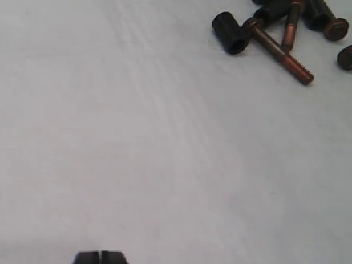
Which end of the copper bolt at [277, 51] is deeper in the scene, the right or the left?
Left
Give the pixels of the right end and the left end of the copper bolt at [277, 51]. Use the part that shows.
[309, 83] and [246, 21]
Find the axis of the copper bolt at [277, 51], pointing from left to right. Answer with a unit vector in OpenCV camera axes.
[0.61, 0.75, -0.26]
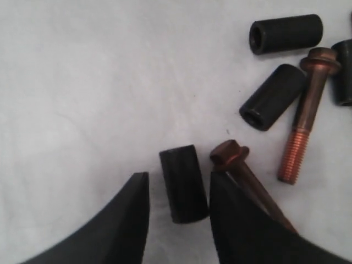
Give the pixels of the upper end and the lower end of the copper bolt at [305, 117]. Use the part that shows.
[326, 48] and [285, 182]
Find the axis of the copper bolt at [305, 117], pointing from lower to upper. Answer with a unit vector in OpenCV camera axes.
[0.30, -0.95, 0.00]
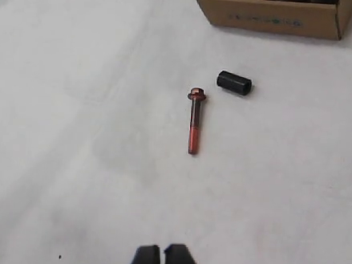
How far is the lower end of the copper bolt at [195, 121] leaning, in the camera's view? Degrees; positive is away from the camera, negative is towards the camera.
-21
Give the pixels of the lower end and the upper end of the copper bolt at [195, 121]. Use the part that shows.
[193, 154] and [197, 87]
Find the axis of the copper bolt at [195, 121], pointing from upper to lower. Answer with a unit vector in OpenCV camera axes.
[-0.07, 0.94, -0.33]
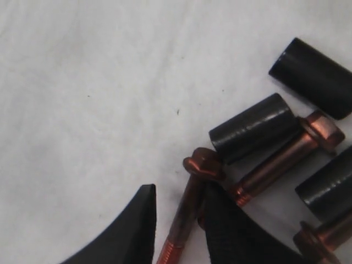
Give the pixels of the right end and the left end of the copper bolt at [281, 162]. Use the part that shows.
[333, 122] and [233, 199]
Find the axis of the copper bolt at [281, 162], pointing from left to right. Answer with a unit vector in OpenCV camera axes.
[0.70, -0.65, -0.29]
